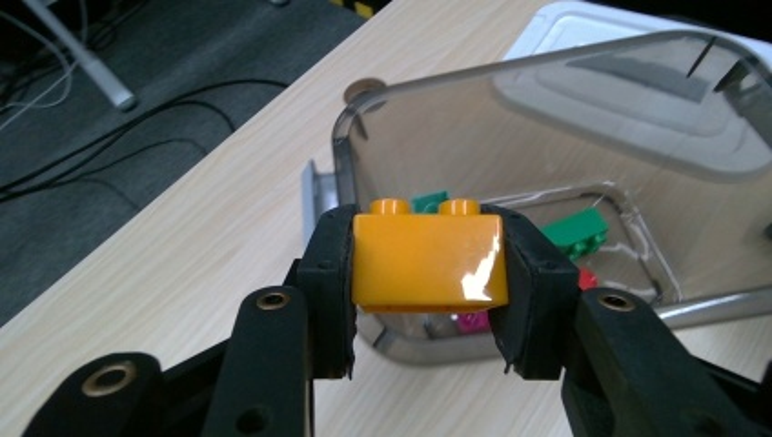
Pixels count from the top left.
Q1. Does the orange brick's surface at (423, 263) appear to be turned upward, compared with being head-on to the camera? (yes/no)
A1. yes

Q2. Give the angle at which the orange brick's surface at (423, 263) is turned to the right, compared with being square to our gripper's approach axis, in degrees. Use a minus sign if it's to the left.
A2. 0

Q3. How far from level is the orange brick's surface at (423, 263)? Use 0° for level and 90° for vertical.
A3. 15 degrees

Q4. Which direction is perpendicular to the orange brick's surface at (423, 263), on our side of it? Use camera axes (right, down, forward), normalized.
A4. [0.00, -0.29, -0.96]

